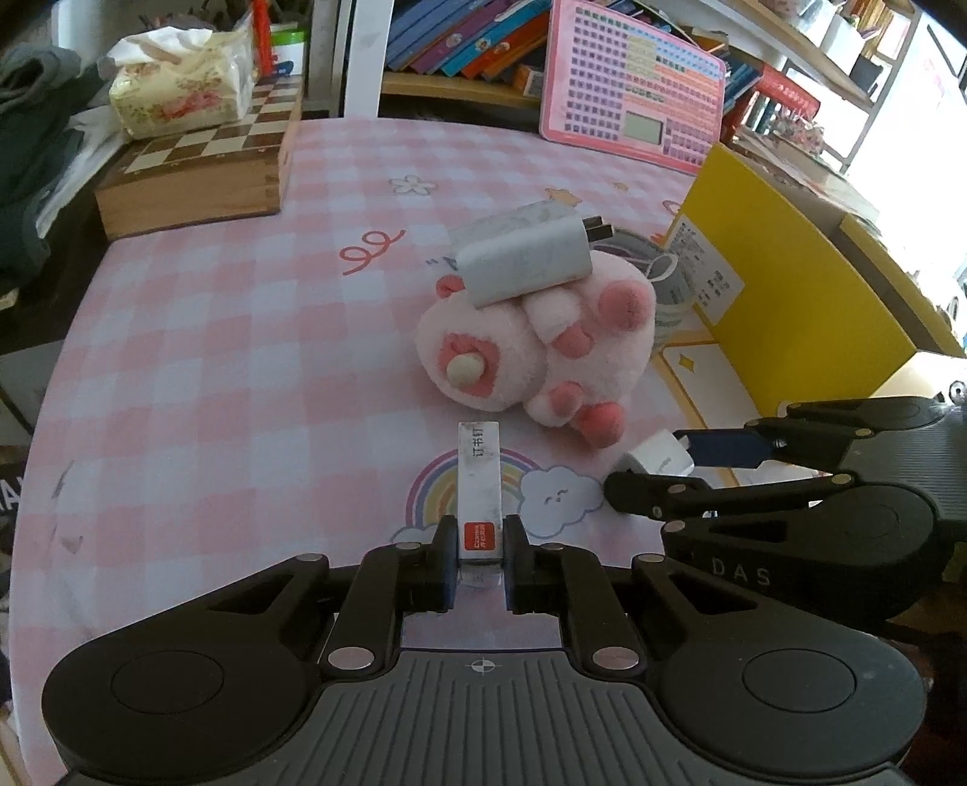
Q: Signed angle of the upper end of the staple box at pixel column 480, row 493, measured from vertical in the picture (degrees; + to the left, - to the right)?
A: 0
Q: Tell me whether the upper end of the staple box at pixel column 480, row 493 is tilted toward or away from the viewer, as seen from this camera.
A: away
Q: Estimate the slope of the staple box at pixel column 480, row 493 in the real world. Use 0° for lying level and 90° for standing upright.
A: 1 deg
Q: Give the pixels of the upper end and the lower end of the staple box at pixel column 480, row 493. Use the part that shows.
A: column 480, row 421 and column 480, row 564
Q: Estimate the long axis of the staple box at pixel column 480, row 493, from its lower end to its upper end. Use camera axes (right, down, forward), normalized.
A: x=0.00, y=-0.77, z=0.64
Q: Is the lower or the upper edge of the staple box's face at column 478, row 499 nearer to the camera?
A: lower
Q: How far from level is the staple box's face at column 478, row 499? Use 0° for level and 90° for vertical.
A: 14 deg
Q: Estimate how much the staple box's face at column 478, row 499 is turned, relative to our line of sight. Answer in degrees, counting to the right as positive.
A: -2
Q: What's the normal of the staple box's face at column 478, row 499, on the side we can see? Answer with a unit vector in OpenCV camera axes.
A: x=-0.02, y=-0.63, z=-0.77
